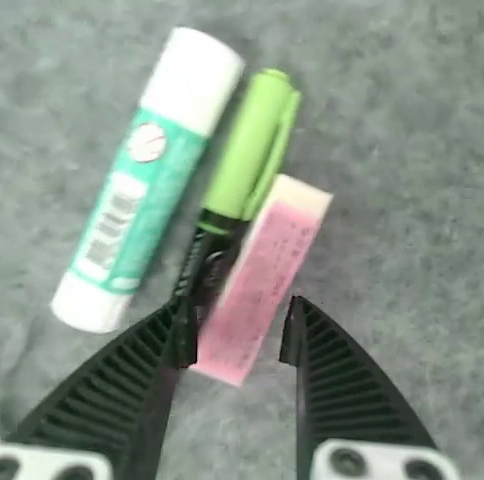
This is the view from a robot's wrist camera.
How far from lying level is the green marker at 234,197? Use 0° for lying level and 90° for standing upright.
1°
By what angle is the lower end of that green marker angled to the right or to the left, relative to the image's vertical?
to the left by 23°
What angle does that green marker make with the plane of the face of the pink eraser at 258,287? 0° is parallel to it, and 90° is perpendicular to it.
2°
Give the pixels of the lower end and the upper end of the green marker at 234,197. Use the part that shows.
186,314 and 285,74
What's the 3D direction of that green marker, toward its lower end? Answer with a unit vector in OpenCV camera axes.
[-0.39, 0.92, 0.09]
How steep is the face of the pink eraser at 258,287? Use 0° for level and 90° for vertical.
1°
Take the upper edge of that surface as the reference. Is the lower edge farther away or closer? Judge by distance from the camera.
farther away
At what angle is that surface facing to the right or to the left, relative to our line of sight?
to the right by 2°
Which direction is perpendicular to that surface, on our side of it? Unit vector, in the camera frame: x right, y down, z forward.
[0.00, 0.13, -0.99]
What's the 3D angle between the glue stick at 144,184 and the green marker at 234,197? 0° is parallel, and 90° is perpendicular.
3°
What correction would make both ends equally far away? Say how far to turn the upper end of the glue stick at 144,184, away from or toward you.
turn it away from me by 1°
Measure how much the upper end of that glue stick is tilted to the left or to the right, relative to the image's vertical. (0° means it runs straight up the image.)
to the right by 23°
